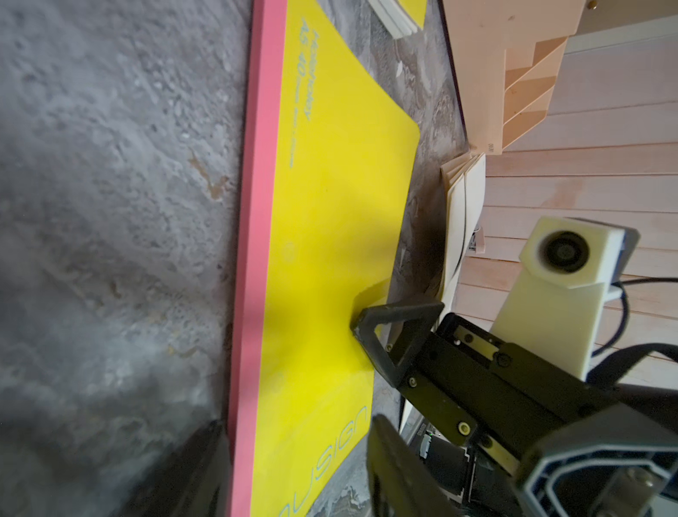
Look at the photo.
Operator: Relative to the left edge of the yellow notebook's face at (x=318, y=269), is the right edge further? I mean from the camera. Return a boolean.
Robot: True
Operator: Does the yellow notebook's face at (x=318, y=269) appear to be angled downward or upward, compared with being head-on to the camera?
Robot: Down
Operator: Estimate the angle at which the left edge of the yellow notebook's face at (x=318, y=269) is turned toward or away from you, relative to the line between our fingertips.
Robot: Toward by 54 deg
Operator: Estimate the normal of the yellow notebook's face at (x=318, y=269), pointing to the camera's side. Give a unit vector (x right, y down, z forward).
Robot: x=0.88, y=0.14, z=-0.46
